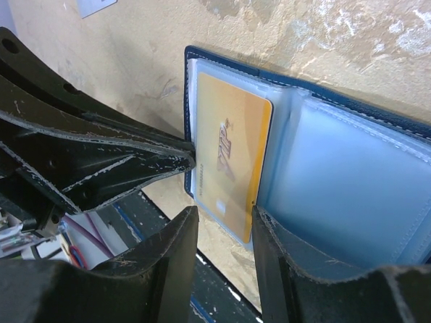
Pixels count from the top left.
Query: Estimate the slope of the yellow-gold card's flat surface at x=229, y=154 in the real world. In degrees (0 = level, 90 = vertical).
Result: 5 deg
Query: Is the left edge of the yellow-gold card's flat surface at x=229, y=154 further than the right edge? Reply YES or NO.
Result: YES
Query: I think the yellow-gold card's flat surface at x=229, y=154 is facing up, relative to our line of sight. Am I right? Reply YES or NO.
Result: NO
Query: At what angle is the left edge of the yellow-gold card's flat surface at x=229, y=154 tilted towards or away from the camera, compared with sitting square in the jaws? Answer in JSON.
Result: {"direction": "away", "degrees": 51}
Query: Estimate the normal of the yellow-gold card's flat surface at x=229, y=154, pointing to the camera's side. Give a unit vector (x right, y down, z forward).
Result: x=-0.80, y=0.28, z=-0.54
